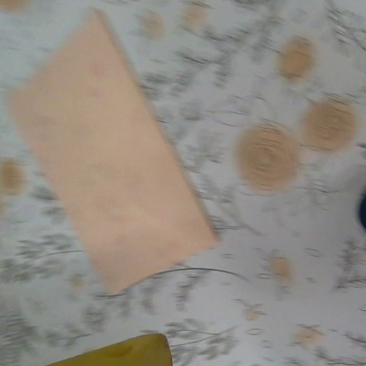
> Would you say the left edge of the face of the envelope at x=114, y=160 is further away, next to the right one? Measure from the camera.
yep
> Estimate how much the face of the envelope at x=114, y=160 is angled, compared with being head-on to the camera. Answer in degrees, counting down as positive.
8
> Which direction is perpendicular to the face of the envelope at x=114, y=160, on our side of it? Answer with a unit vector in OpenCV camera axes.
x=-0.58, y=0.14, z=-0.80
